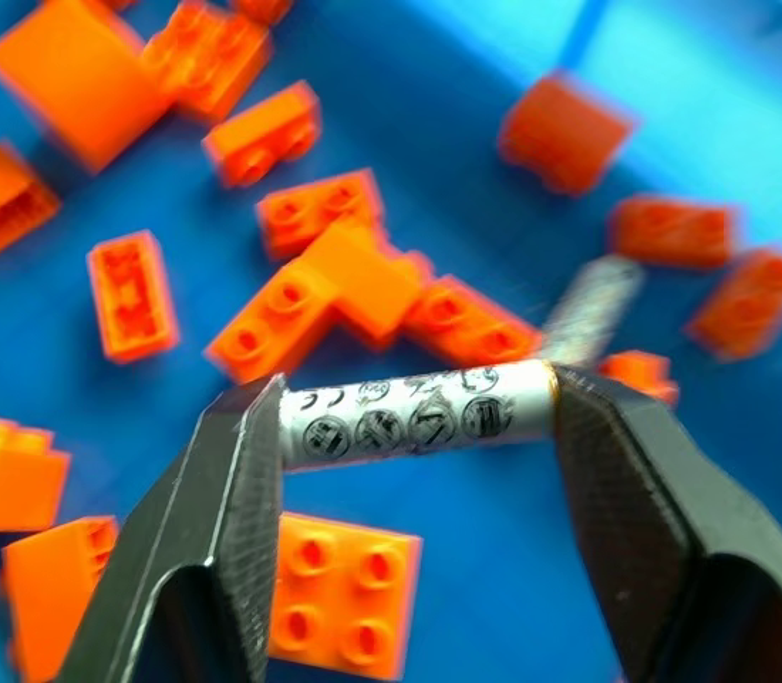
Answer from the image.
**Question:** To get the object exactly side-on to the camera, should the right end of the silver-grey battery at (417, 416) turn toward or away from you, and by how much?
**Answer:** turn it toward me by 2 degrees

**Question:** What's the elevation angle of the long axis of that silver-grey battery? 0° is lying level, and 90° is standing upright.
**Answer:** 3 degrees

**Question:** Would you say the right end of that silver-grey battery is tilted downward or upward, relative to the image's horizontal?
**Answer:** up

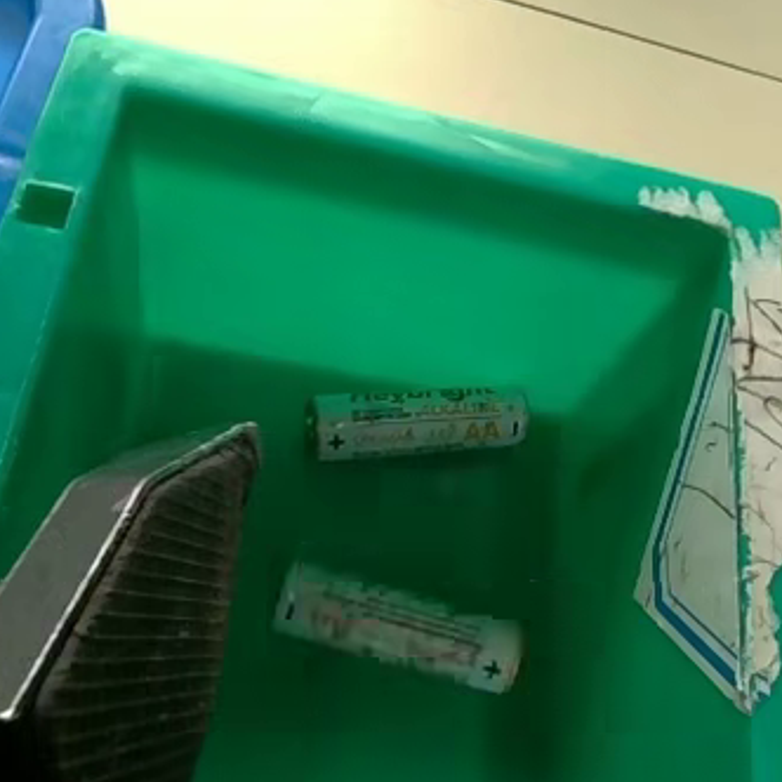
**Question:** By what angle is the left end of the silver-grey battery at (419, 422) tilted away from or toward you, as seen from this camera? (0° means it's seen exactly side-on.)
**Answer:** toward by 17 degrees

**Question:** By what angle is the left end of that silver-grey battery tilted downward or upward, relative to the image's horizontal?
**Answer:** down by 5 degrees

